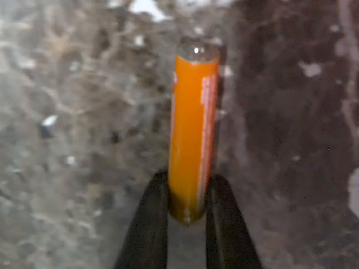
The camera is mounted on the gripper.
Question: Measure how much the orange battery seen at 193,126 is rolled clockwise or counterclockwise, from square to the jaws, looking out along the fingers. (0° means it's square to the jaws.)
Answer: clockwise by 5 deg

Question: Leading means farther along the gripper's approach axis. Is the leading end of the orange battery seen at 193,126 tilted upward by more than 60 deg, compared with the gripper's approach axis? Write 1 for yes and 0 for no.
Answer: 1

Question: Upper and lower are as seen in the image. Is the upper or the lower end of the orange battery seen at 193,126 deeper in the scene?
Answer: the lower end

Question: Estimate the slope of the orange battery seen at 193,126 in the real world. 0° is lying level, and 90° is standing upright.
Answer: 7 deg

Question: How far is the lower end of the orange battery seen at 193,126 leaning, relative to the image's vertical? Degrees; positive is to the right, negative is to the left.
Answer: -5

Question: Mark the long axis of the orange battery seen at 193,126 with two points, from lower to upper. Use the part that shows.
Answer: 185,224 and 200,41

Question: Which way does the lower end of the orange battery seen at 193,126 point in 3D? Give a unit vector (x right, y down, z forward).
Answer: x=-0.07, y=0.85, z=0.52

